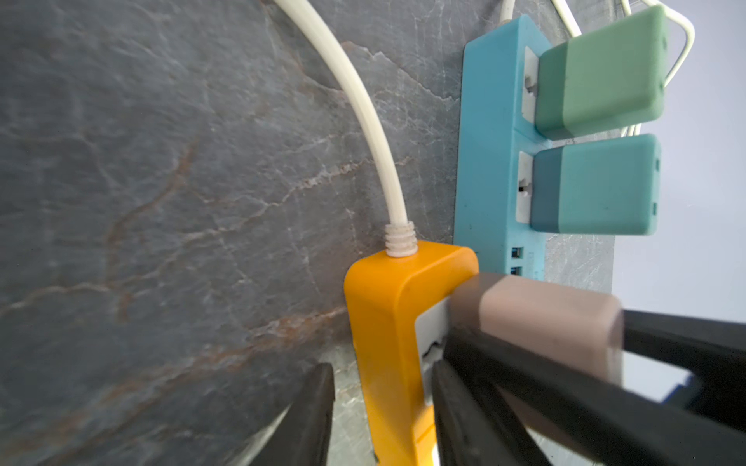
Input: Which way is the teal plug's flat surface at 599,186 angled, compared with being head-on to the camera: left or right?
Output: Left
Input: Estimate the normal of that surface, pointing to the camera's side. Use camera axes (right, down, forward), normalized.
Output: [-0.78, -0.01, -0.62]
